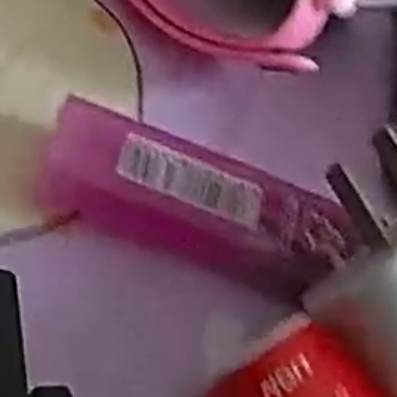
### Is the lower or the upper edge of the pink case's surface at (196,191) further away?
the upper edge

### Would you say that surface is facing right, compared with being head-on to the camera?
yes

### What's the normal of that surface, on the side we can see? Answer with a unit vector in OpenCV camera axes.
x=0.33, y=-0.44, z=-0.83

